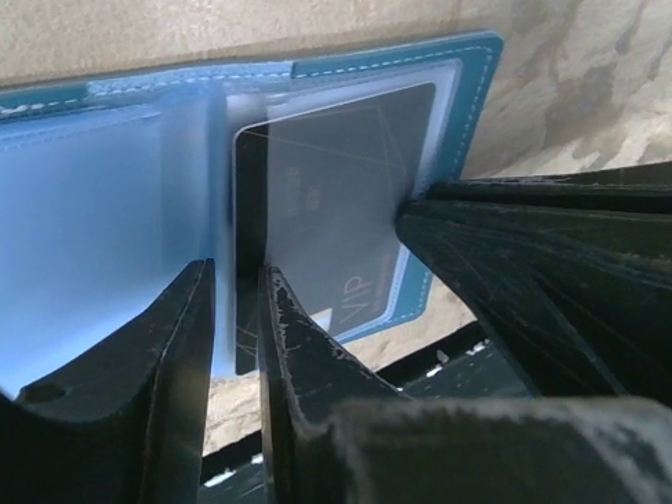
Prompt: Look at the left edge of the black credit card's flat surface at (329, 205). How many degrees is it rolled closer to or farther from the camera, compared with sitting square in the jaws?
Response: 23 degrees closer

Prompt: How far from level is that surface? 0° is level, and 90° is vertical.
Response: 4 degrees

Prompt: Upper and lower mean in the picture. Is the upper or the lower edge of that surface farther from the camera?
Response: Lower

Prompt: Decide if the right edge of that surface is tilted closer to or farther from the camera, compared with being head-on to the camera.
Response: Farther

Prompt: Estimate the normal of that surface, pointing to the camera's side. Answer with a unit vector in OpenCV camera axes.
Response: (0.47, 0.59, -0.65)

